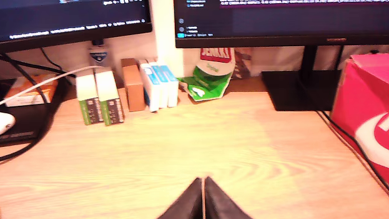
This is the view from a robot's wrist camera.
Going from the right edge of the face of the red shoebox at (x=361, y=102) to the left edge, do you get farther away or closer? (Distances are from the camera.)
Farther away.

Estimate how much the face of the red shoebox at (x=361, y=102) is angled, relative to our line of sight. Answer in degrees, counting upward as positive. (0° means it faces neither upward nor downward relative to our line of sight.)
-4

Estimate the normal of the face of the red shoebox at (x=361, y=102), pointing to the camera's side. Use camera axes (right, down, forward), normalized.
x=-0.98, y=0.06, z=-0.18

